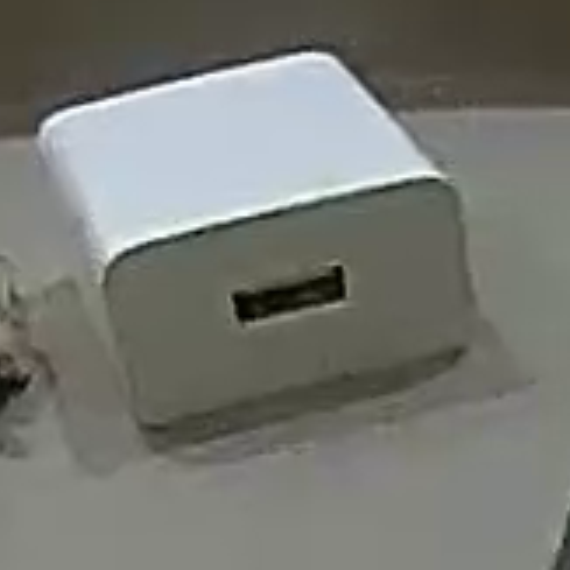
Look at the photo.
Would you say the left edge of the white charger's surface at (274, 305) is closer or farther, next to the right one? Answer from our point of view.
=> Closer.
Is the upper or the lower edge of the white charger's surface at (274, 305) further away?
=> The lower edge.
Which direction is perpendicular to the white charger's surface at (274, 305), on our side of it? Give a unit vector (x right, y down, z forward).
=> (0.23, 0.29, -0.93)
